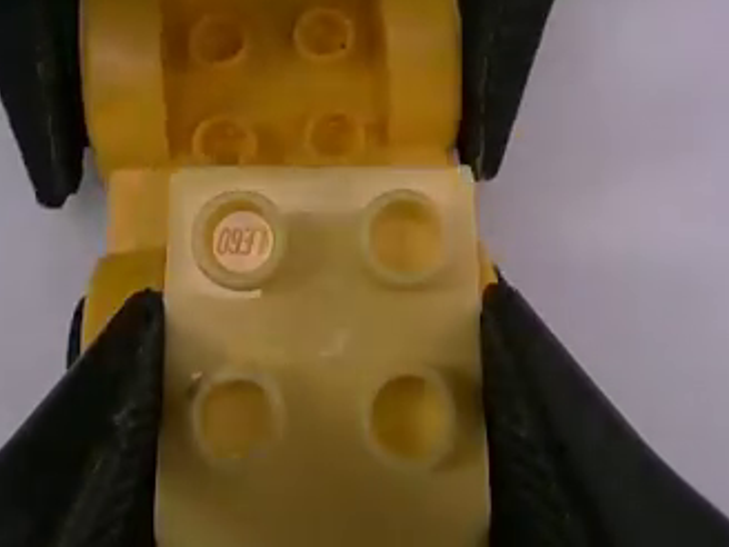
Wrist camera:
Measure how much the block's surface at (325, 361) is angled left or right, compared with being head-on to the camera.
right by 3°

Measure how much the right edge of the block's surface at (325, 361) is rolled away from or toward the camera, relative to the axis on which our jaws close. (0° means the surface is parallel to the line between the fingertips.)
away by 3°

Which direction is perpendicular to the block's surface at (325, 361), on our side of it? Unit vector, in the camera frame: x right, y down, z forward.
x=0.09, y=-0.08, z=-0.99

